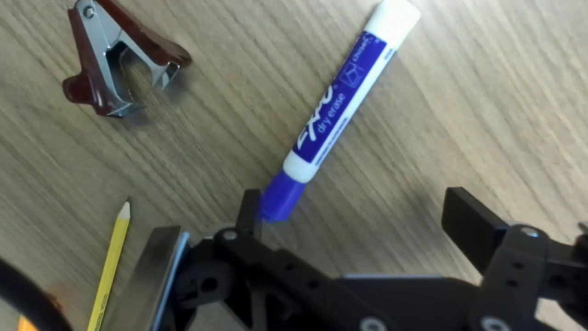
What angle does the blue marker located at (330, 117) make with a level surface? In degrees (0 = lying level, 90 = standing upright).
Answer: 1 degree
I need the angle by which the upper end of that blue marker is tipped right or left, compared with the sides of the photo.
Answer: right by 32 degrees
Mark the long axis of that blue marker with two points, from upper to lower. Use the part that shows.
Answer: (405, 0) and (265, 220)
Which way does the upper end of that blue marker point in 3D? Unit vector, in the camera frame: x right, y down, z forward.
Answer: x=0.51, y=-0.82, z=-0.26
